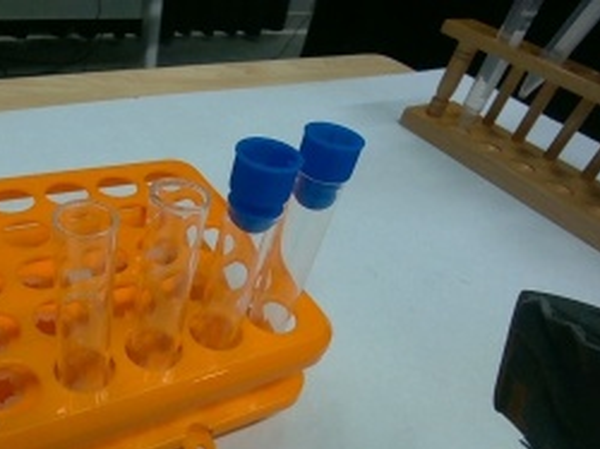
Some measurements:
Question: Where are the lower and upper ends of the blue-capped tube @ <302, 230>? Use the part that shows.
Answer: <263, 327> and <343, 126>

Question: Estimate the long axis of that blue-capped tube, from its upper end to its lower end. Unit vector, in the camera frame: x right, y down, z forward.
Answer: [-0.29, 0.77, 0.57]

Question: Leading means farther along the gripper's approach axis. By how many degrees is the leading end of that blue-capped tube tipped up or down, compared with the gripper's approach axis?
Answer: down by 62°

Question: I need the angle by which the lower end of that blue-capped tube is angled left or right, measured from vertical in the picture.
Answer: left by 22°

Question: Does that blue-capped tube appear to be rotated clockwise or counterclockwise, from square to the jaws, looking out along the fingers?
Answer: clockwise

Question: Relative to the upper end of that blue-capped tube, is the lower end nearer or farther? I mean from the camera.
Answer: farther

